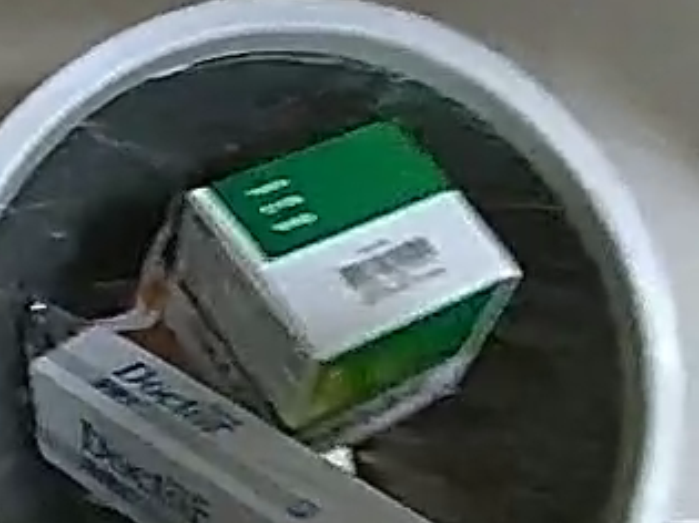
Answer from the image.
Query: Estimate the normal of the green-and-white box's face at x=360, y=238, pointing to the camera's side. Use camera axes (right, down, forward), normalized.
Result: x=0.24, y=-0.58, z=-0.78
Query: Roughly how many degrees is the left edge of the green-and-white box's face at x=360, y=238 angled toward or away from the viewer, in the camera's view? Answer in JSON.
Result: {"direction": "toward", "degrees": 17}
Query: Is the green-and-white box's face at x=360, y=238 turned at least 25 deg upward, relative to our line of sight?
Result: Yes.
